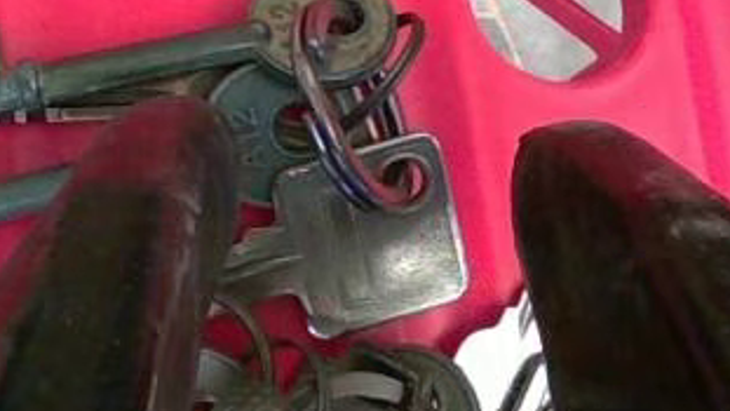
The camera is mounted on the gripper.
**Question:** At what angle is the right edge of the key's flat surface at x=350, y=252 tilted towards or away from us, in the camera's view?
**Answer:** Away by 9°

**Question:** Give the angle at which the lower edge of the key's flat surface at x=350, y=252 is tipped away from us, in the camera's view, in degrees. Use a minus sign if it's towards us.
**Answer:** 5

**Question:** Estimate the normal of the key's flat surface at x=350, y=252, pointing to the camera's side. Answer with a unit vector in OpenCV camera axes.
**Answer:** x=0.18, y=0.03, z=-0.98

